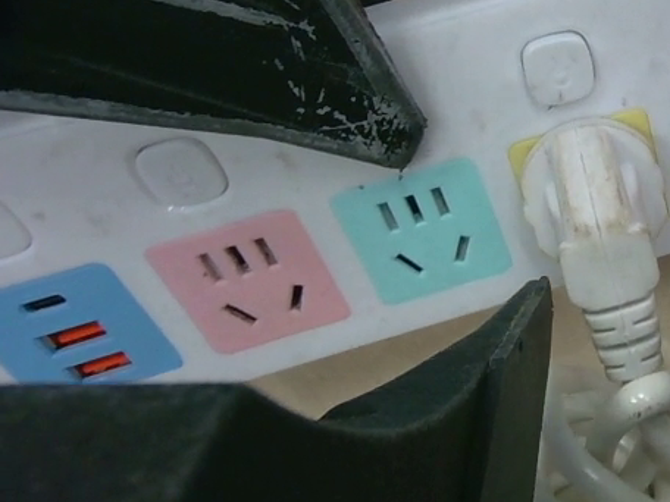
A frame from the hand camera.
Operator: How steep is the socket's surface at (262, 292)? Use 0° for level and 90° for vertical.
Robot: 49 deg
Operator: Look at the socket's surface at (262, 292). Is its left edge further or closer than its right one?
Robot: further
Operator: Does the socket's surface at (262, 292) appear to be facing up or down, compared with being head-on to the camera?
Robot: down
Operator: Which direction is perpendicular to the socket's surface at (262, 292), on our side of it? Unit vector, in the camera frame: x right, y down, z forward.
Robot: x=-0.19, y=0.54, z=-0.82
